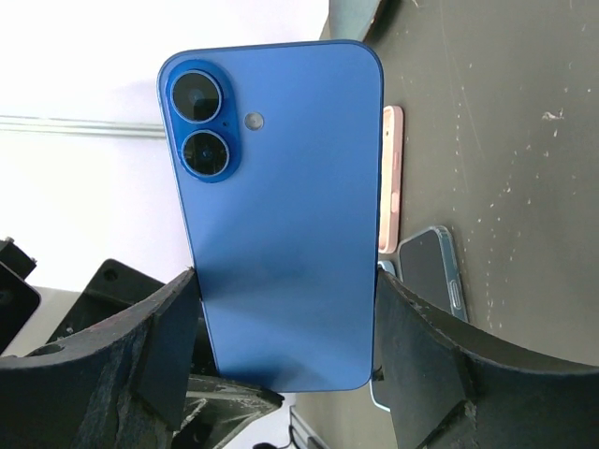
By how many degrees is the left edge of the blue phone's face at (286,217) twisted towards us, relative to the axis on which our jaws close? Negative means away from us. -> 1
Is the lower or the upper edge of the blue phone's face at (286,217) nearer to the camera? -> The upper edge
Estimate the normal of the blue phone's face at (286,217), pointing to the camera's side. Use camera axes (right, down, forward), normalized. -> [0.02, 0.41, -0.91]
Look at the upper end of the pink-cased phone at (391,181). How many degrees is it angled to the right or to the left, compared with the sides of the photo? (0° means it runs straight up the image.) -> 2° to the right
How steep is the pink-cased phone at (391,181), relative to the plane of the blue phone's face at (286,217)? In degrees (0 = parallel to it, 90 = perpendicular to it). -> 24°
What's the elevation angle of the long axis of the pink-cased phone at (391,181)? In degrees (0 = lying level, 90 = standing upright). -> 2°
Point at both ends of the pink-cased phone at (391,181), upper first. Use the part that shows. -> (393,105) and (388,253)
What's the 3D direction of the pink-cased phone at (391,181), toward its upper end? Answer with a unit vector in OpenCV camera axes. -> [0.03, -1.00, -0.01]
